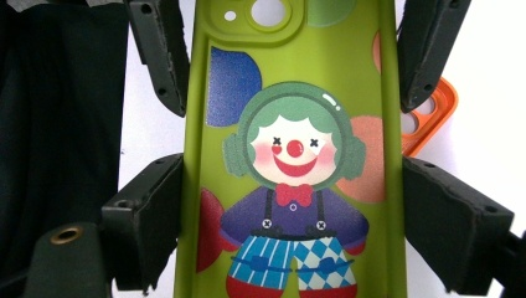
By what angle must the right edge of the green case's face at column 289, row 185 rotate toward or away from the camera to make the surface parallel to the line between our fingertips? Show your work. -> Normal (right, down, forward): (0.01, -0.19, -0.98)
Line between the fingertips: (1.00, 0.01, 0.01)
Result: 0 degrees.
